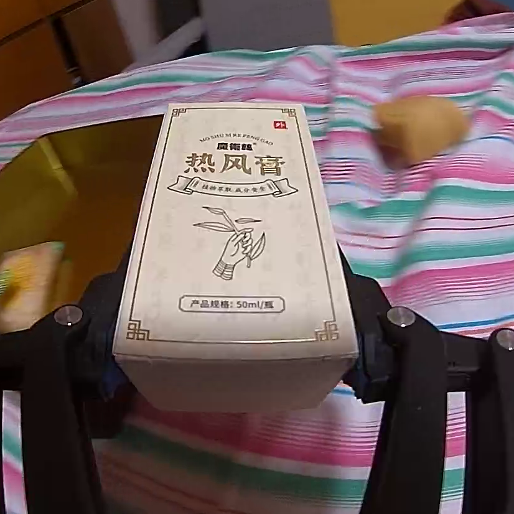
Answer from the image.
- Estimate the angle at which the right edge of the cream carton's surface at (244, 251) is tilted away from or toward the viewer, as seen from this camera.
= away from the viewer by 2°
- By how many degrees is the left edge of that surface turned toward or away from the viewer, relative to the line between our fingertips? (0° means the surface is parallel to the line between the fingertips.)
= 0°
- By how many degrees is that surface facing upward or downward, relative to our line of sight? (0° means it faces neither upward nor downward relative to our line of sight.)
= upward by 35°
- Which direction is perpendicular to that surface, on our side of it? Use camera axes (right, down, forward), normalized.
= x=0.05, y=-0.56, z=-0.82
